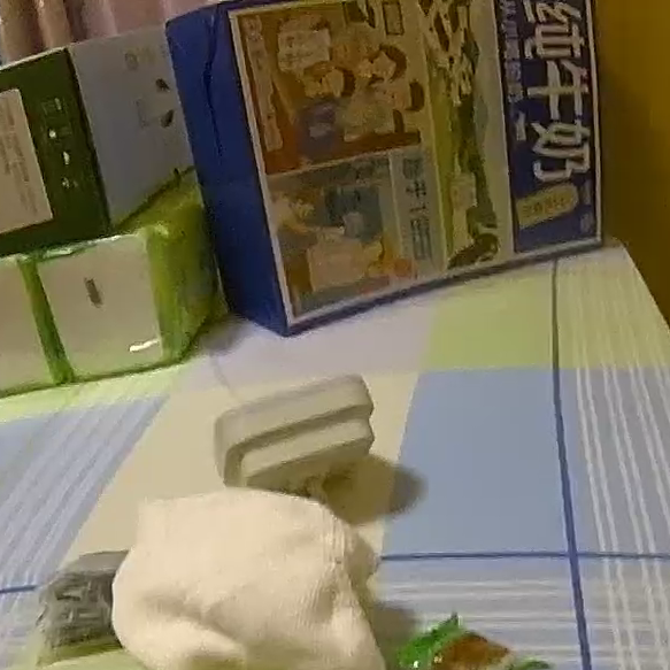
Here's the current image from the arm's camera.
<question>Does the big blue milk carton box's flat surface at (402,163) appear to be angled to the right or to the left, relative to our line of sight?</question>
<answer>To the right.</answer>
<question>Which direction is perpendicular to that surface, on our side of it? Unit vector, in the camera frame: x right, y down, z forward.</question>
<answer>[0.49, 0.24, -0.84]</answer>
